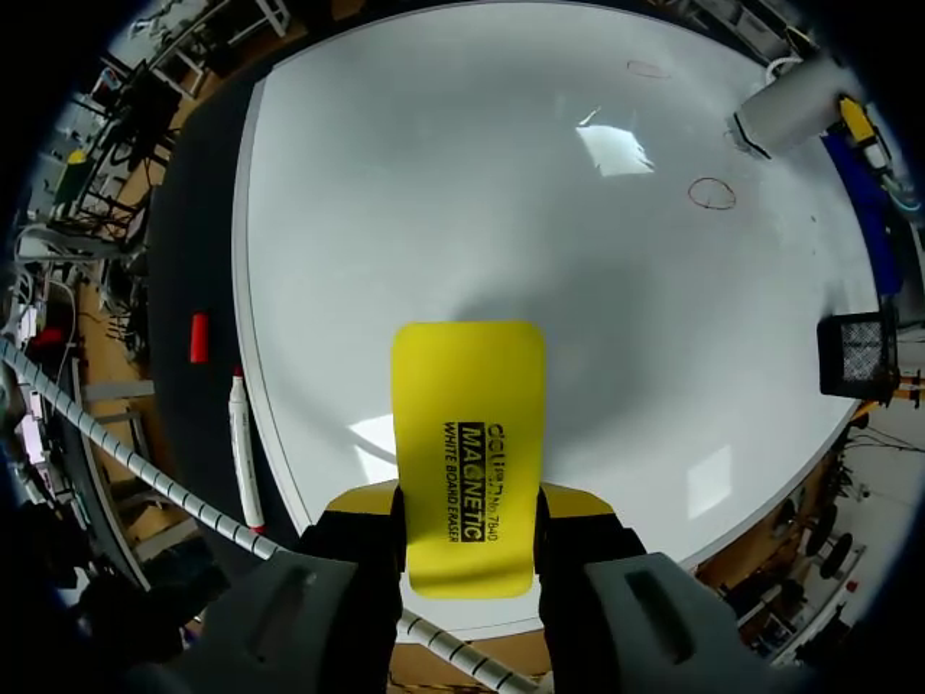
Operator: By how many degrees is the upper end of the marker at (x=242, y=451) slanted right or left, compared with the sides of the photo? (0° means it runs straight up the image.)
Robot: 7° left.
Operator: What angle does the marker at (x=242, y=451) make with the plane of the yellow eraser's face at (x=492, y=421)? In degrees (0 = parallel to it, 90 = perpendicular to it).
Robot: 1°.
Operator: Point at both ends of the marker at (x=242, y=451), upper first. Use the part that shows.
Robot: (x=237, y=367) and (x=258, y=533)
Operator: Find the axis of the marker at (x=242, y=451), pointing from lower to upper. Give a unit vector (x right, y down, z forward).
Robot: (0.04, -1.00, 0.04)
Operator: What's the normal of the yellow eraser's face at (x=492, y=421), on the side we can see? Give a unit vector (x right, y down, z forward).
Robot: (0.00, -0.06, -1.00)
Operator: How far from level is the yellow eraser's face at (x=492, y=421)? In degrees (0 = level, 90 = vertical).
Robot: 4°.
